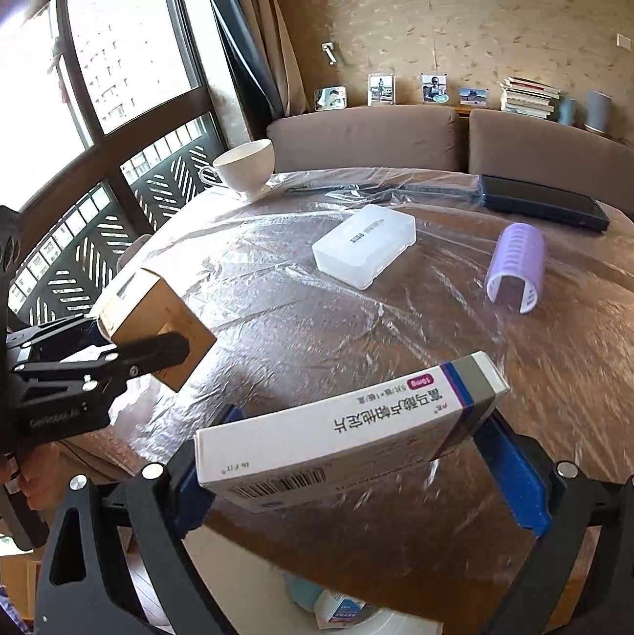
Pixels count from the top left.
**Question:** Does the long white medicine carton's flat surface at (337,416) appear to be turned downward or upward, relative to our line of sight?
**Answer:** up

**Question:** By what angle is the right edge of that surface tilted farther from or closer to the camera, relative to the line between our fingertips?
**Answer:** 0°

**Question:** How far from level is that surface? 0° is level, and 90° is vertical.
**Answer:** 8°

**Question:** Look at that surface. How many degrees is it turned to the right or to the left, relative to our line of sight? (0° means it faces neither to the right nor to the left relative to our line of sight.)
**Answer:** 4° left

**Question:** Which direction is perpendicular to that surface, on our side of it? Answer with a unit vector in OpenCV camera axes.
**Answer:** (-0.12, -0.60, -0.79)

